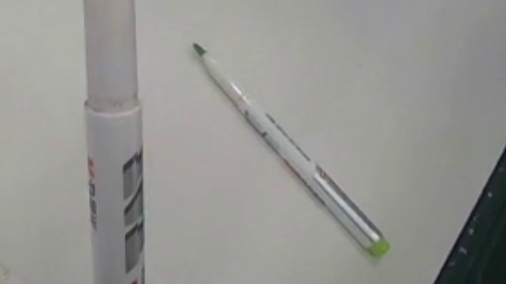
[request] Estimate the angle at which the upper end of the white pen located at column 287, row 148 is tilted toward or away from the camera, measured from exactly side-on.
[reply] 8 deg toward
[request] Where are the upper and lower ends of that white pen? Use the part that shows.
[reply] column 191, row 47 and column 384, row 252
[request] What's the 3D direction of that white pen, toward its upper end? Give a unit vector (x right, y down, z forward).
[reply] (-0.68, -0.73, -0.09)
